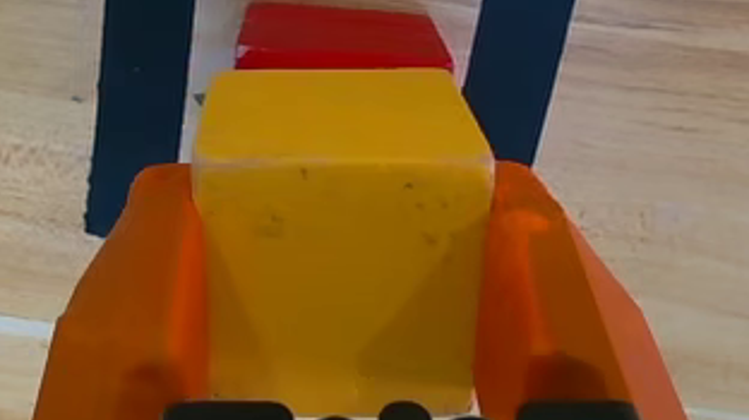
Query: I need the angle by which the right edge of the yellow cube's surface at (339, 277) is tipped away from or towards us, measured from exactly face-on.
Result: Away by 1 degree
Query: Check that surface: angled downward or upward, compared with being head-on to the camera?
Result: Down
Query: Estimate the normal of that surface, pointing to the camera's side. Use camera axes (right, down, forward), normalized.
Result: x=0.05, y=0.48, z=-0.88
